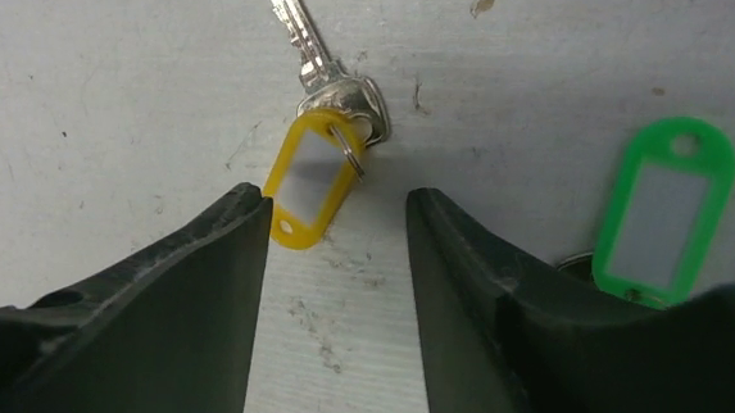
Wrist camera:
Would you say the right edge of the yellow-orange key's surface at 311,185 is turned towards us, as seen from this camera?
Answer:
Yes
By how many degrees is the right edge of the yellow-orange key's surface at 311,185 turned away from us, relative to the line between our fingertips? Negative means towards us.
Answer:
-22
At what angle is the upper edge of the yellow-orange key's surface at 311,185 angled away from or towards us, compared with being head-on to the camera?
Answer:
Towards by 25°
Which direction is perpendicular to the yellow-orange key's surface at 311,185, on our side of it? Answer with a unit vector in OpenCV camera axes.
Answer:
x=-0.35, y=0.41, z=-0.84
